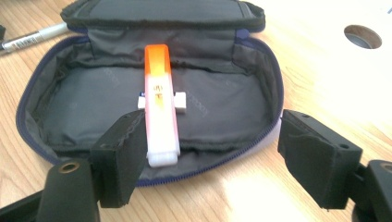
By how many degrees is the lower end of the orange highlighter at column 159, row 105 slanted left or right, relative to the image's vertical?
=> Right by 4°
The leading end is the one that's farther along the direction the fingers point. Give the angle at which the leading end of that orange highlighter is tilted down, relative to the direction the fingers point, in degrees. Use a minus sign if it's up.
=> -41
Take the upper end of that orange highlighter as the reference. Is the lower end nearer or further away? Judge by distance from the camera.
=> Nearer
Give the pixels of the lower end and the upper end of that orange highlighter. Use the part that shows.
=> column 163, row 165 and column 155, row 44
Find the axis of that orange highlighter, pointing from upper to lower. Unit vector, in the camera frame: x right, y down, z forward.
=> [0.14, 0.85, -0.51]
